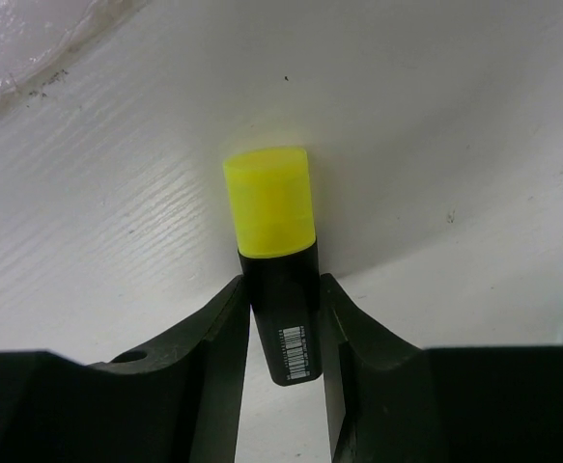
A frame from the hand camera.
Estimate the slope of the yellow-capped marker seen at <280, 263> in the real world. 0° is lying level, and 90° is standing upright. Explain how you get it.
Ends: lower <297, 383>; upper <264, 148>
Axis, upper to lower (right, down, forward): [0.12, 0.90, 0.42]
Up: [0.05, 0.51, -0.86]
Result: 6°.
